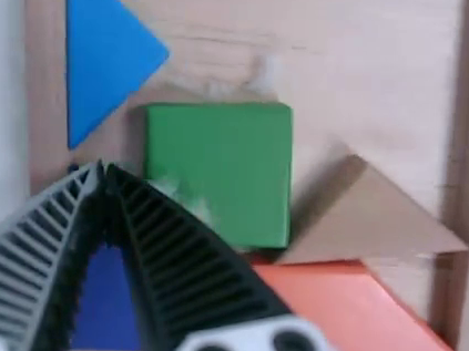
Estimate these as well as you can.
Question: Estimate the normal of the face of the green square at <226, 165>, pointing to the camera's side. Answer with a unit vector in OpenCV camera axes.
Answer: (0.15, 0.25, -0.95)

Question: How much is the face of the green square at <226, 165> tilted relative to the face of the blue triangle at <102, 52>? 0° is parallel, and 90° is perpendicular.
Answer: 2°

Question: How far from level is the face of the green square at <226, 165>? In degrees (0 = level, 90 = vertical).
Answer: 2°

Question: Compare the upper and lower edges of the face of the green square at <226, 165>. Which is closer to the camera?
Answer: Upper

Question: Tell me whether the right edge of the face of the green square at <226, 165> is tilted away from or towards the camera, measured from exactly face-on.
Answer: Away

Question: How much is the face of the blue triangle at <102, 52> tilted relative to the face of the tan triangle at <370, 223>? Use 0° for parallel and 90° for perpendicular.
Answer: 5°

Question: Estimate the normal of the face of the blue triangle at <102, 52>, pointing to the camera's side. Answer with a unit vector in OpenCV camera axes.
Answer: (0.12, 0.28, -0.95)

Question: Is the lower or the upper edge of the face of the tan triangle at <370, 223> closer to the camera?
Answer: Upper

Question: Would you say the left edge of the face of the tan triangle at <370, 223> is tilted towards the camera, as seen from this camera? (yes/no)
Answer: Yes

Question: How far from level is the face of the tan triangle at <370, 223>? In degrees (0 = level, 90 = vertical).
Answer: 3°

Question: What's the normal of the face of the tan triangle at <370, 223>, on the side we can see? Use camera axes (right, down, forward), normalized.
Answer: (0.19, 0.24, -0.95)

